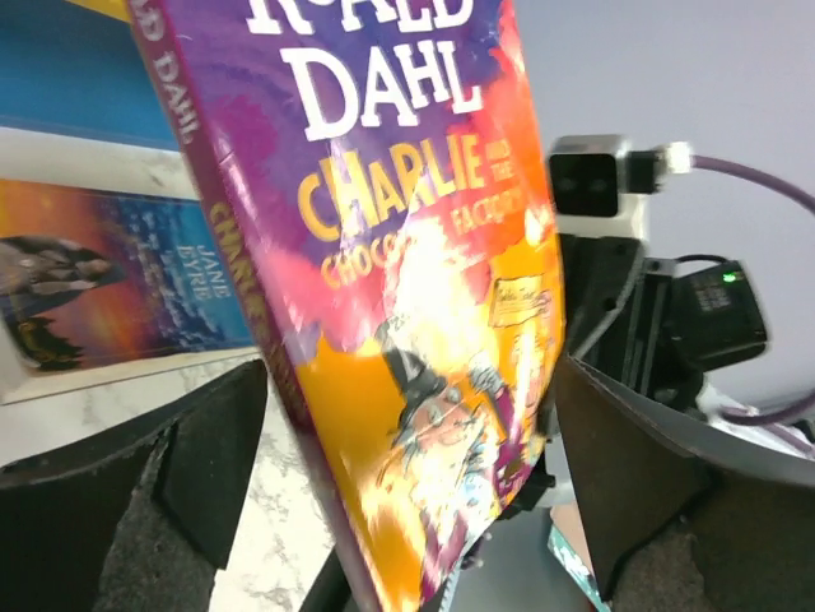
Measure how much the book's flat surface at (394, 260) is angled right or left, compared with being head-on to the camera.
42 degrees right
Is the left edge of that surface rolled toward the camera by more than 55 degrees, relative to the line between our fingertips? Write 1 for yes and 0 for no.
0
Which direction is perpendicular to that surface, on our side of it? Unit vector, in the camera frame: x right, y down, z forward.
(0.69, 0.07, -0.72)
